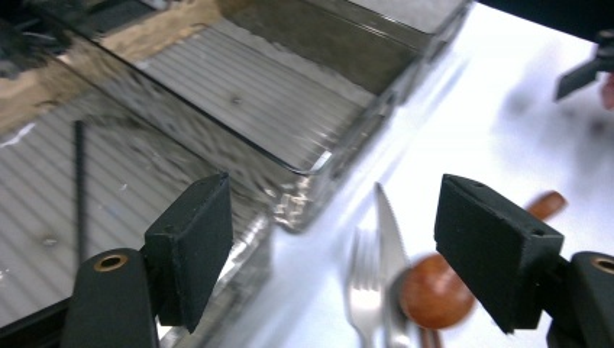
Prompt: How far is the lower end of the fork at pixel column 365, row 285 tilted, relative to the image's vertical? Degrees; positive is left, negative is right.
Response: 0

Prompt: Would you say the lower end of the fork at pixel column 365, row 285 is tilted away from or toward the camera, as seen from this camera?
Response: Toward.

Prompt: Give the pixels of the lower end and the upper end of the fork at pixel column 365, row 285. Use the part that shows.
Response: column 364, row 346 and column 365, row 231

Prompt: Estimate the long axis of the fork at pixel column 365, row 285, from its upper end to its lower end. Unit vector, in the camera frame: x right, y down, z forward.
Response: x=-0.11, y=0.79, z=-0.60

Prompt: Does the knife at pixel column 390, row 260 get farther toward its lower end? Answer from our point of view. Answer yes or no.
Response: No.

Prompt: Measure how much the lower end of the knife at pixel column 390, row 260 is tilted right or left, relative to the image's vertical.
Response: Right by 4 deg.

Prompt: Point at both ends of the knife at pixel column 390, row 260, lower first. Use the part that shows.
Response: column 396, row 347 and column 384, row 182

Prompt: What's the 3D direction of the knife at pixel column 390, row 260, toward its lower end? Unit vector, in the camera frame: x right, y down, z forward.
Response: x=-0.09, y=0.80, z=-0.60

